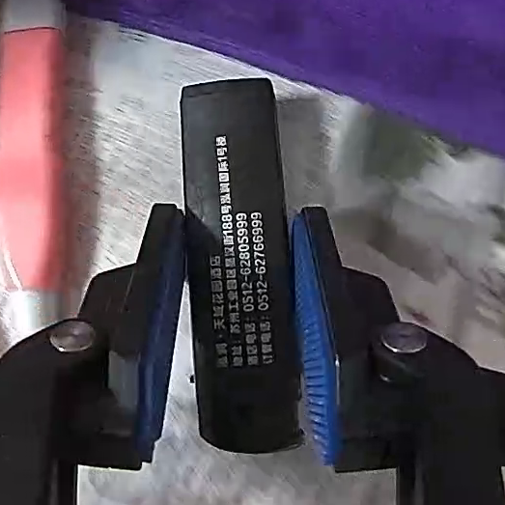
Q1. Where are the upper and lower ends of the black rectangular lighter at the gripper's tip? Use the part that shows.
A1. (232,80) and (245,453)

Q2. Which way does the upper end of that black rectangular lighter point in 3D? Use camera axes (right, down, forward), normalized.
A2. x=-0.04, y=-0.99, z=0.16

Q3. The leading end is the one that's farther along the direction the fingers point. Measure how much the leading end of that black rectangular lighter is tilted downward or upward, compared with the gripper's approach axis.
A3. 49° up

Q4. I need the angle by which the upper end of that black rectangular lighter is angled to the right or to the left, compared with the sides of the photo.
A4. 2° left

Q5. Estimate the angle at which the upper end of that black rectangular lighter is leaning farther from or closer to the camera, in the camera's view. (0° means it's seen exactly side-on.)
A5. 8° farther

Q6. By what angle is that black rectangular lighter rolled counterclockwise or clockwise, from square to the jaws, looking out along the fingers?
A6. 3° CCW

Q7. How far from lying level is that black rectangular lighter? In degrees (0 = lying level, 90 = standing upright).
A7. 3°

